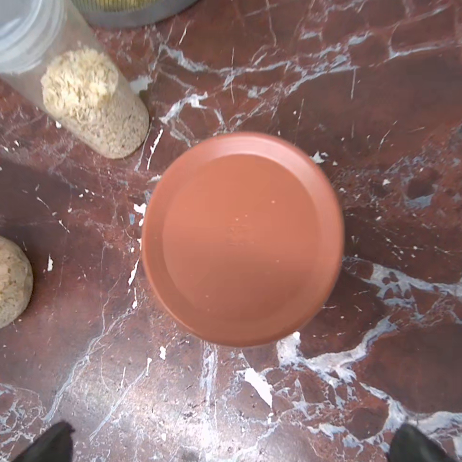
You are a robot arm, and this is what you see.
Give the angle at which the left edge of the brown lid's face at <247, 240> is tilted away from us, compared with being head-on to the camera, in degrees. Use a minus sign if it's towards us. 7
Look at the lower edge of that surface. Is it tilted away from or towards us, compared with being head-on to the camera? towards
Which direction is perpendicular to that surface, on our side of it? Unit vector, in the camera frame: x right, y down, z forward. (-0.16, -0.17, -0.97)
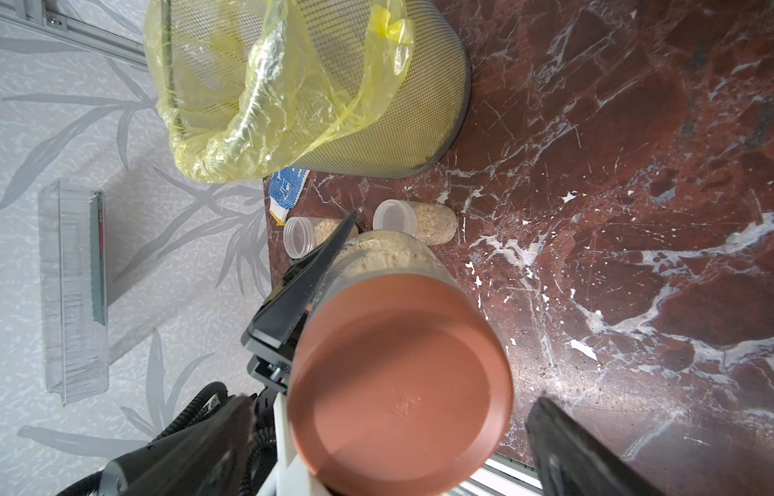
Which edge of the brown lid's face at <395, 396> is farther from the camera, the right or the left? right
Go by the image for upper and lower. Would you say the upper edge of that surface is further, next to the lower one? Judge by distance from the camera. nope
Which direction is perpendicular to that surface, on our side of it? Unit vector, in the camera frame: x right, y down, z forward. (0.10, 0.22, -0.97)
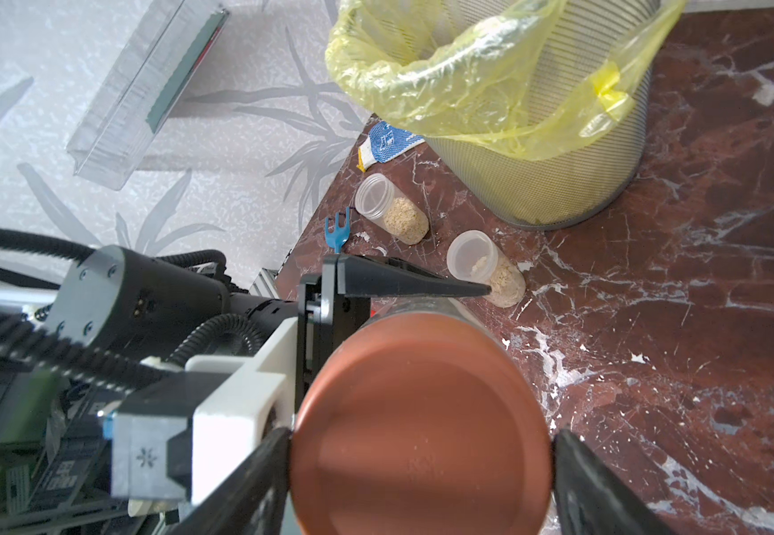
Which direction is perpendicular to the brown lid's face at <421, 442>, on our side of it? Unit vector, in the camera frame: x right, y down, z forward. (-0.13, 0.06, -0.99)
